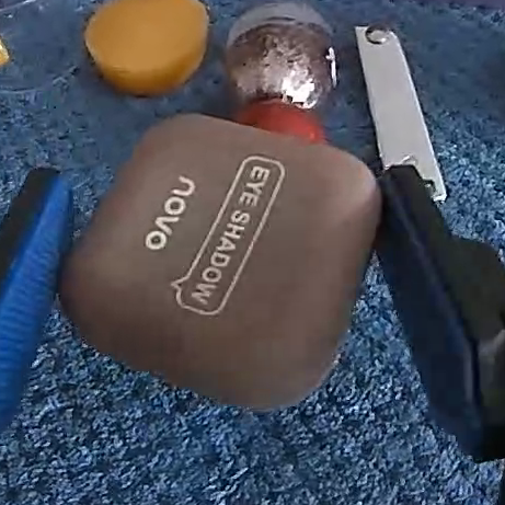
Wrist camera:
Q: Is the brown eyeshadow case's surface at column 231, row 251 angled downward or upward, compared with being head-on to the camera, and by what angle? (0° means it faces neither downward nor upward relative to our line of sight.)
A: Upward by 24°.
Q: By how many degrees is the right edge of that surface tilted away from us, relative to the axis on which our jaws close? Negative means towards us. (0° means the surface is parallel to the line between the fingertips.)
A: -8
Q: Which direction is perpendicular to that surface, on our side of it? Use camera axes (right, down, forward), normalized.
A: x=-0.10, y=-0.40, z=-0.91
